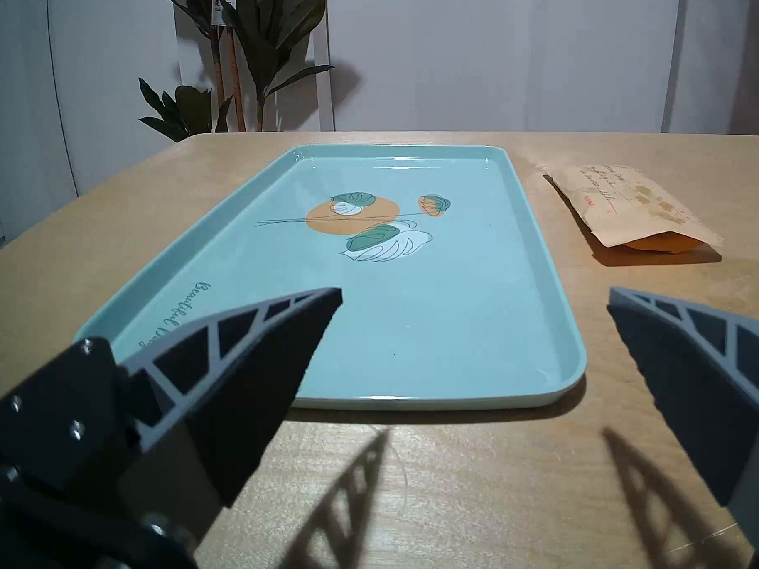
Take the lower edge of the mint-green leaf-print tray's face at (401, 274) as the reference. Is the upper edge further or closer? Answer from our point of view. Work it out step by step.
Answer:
Normal (right, down, forward): x=-0.09, y=-0.81, z=-0.57
Result: further
